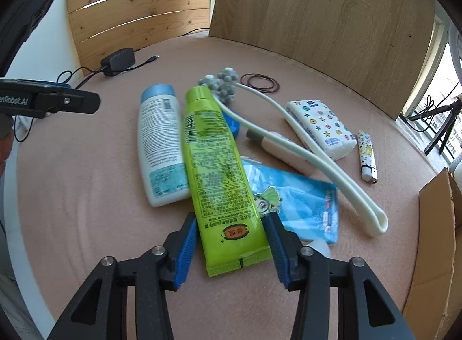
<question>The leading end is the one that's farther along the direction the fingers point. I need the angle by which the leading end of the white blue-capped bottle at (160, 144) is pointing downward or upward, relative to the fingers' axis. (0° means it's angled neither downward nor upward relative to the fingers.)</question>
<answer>49 degrees upward</answer>
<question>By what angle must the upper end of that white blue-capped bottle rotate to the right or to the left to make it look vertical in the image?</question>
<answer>Turn it 4 degrees to the right</answer>
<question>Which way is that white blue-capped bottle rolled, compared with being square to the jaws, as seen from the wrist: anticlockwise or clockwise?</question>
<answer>Anticlockwise</answer>
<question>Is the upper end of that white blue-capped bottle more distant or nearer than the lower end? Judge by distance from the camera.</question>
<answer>More distant</answer>
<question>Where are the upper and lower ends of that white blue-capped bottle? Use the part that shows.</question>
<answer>(158, 84) and (168, 205)</answer>
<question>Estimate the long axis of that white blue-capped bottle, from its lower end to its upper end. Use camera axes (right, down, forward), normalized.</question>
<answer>x=-0.28, y=-0.86, z=0.43</answer>
